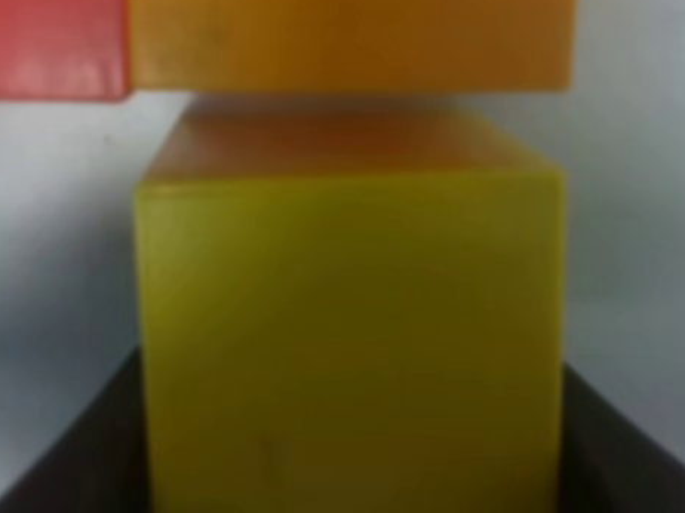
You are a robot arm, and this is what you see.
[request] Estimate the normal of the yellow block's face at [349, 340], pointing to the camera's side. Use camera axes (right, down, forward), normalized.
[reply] x=0.10, y=0.28, z=-0.95
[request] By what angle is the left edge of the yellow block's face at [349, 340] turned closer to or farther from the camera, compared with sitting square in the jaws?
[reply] Closer by 3°.
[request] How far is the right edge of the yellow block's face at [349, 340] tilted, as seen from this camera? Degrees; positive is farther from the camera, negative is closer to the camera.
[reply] 7
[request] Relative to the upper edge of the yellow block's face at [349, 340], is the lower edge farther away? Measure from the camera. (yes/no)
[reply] Yes.
